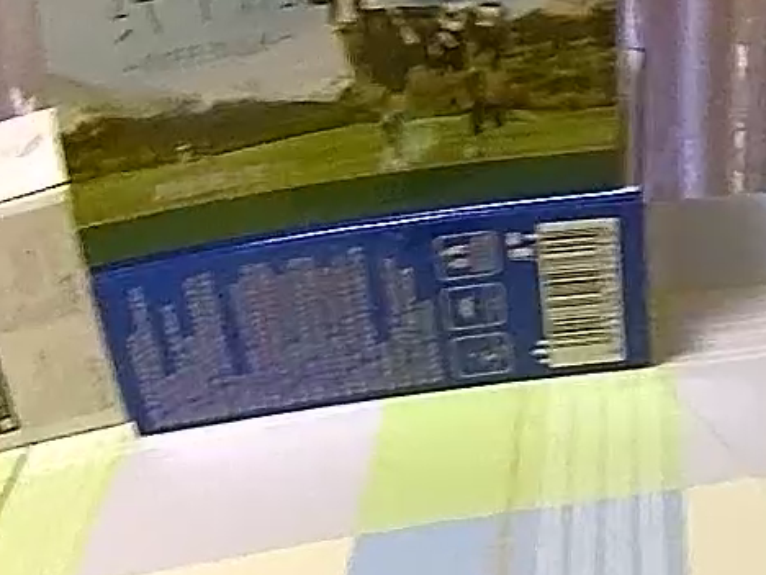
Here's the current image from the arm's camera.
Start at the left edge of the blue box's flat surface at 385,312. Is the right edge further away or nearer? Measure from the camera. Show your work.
Normal (right, down, forward): [-0.15, 0.45, -0.88]
Result: nearer
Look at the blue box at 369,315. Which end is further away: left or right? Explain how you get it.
Ends: right 646,274; left 100,373
Axis, left to right (right, down, forward): [0.97, -0.12, -0.22]
Result: left
